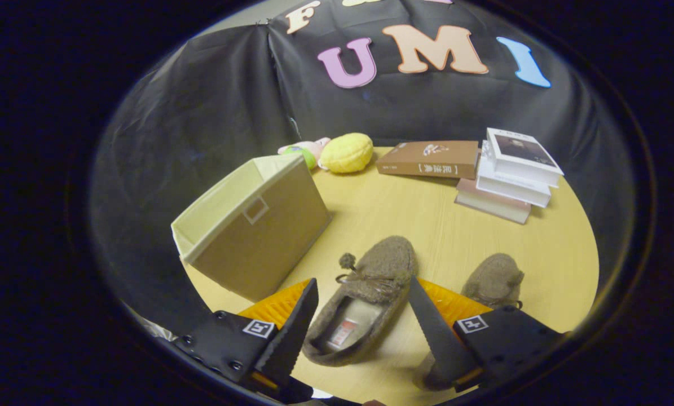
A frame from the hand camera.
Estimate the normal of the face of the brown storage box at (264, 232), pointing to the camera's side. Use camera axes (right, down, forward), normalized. x=0.83, y=0.13, z=-0.54
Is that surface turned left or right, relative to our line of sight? right
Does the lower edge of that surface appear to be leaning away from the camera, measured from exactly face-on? yes
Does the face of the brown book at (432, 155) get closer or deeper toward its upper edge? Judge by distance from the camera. deeper
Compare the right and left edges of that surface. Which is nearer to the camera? the right edge
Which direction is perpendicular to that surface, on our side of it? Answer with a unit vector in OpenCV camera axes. x=-0.41, y=-0.77, z=-0.49
